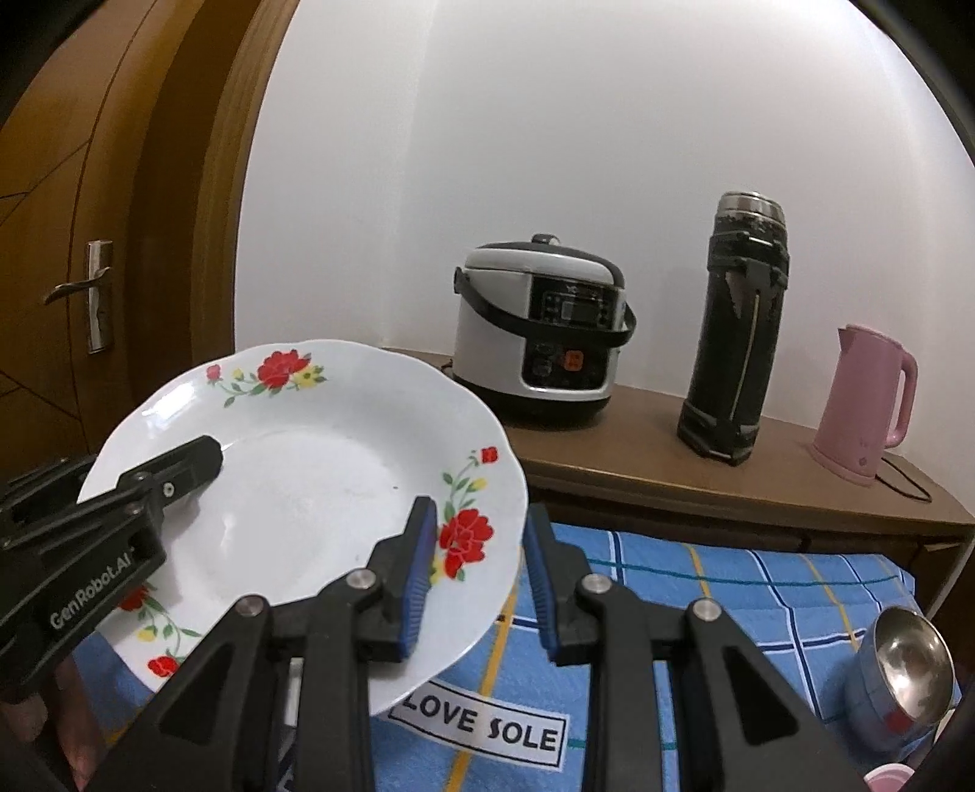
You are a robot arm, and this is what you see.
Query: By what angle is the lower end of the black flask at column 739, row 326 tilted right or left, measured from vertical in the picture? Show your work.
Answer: Ends: lower column 711, row 458; upper column 744, row 191
Result: 7 degrees left.
